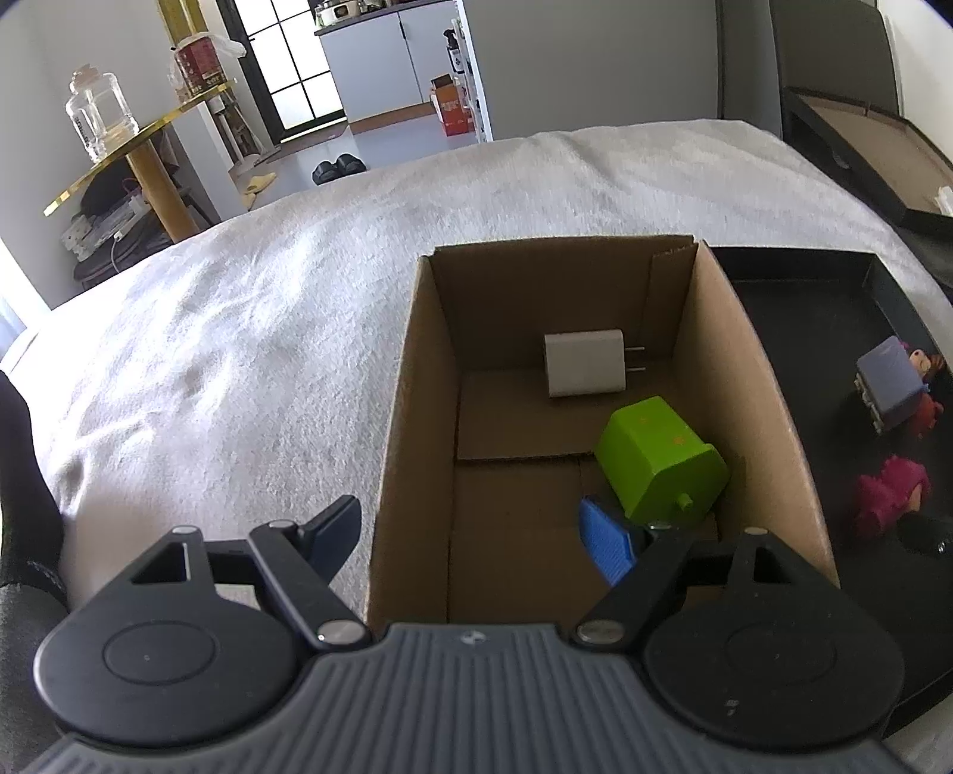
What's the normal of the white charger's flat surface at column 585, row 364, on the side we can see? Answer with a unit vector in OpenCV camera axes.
(-0.13, 0.14, -0.98)
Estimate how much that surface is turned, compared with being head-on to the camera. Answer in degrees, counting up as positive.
-5
